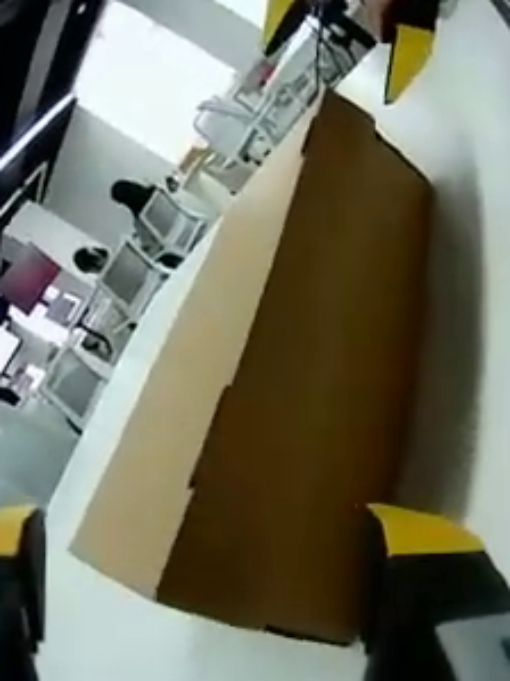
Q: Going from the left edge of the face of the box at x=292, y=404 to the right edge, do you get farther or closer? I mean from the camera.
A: Farther
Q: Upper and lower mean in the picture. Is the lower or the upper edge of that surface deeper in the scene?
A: Upper
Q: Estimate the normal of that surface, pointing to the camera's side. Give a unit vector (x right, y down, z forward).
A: [0.55, -0.30, -0.78]
